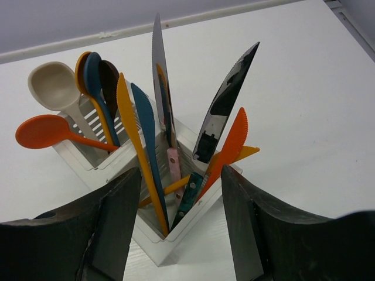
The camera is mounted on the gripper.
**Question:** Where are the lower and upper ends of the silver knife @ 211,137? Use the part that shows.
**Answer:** 174,230 and 249,38

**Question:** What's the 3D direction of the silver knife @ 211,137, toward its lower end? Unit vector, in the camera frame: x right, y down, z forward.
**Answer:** (-0.25, 0.79, 0.56)

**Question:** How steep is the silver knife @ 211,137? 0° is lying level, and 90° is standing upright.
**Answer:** 57°

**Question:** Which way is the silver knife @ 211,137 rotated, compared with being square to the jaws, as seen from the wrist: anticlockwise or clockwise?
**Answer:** clockwise

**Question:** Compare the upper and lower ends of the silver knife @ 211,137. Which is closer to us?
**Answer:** upper

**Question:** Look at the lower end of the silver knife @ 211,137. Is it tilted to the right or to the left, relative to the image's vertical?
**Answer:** left

